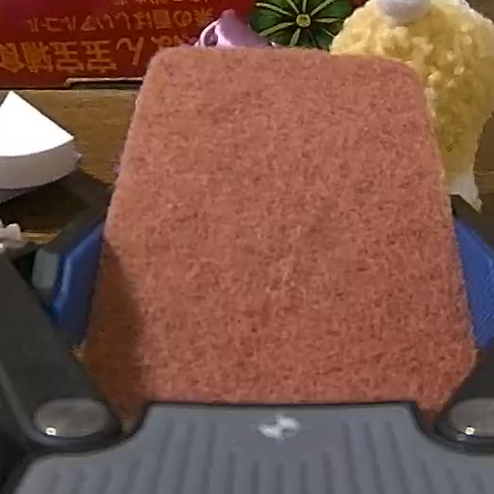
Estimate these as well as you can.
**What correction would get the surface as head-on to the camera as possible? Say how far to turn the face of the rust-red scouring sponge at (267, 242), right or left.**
turn it left by 3 degrees

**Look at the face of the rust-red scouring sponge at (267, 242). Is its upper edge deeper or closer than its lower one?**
deeper

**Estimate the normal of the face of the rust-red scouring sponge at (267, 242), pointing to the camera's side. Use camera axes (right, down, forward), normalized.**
(0.02, -0.58, -0.81)

